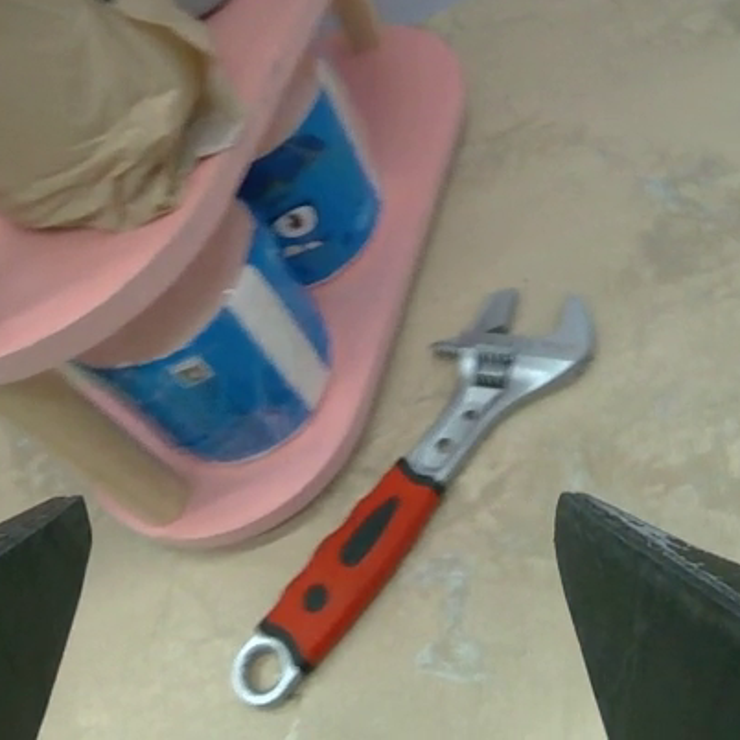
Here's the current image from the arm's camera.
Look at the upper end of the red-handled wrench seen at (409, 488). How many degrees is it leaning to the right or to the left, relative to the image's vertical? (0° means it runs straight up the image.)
To the right by 37 degrees.

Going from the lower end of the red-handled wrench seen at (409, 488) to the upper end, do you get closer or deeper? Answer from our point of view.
Deeper.

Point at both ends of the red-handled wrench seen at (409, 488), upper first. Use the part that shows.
(562, 288) and (245, 702)

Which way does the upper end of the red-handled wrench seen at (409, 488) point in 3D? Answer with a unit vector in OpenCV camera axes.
x=0.62, y=-0.75, z=0.25

